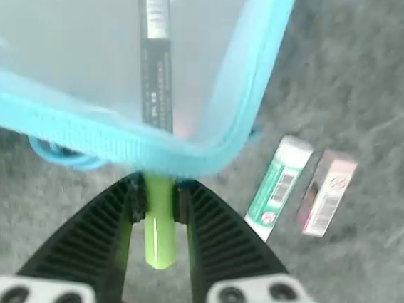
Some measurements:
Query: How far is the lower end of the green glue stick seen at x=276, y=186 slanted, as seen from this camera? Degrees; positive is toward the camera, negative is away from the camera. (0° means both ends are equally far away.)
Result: -25
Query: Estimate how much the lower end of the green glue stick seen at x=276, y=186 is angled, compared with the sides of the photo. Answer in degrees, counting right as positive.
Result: -25
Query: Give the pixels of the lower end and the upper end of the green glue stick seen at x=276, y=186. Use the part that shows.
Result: x=253, y=234 and x=298, y=138
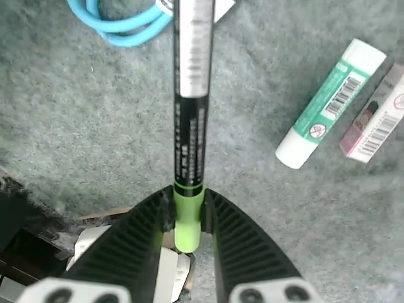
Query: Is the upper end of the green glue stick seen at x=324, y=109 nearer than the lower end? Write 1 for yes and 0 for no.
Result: 1
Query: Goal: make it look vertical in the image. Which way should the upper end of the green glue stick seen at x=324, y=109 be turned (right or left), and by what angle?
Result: Turn it 36° left.
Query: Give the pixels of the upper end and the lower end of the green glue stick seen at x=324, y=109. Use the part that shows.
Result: x=370, y=45 and x=284, y=164
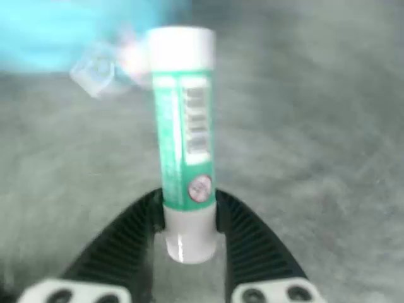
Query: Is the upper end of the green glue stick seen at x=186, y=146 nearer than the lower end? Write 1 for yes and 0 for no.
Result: 1
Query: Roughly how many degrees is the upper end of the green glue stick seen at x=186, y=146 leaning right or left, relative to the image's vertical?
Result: 4° left.
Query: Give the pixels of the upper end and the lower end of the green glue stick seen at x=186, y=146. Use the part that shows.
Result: x=178, y=26 and x=195, y=263
